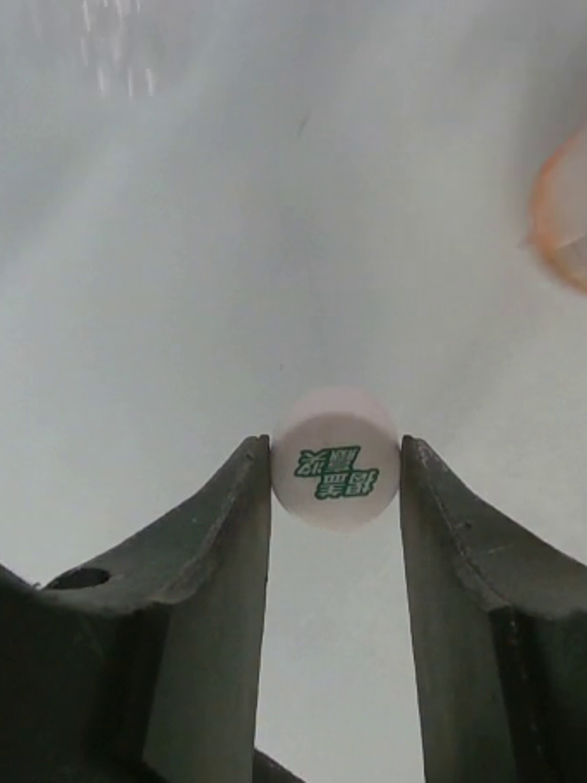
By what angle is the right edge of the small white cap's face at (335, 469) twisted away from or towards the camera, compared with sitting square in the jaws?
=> 6° away
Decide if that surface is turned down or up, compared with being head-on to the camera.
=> Down
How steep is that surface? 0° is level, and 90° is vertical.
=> 19°
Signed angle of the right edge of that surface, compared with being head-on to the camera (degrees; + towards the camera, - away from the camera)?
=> -6
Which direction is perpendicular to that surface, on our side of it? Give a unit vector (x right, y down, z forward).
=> x=0.03, y=0.36, z=-0.93
